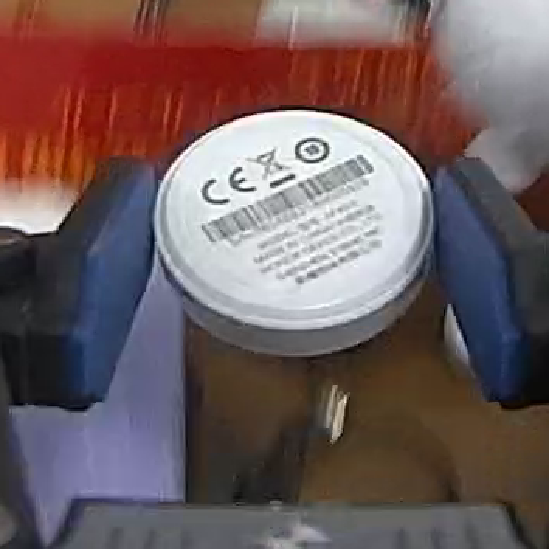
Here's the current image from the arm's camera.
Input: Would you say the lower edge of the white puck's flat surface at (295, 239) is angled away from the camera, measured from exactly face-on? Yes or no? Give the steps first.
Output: Normal (right, down, forward): [-0.06, -0.54, -0.84]
Result: No.
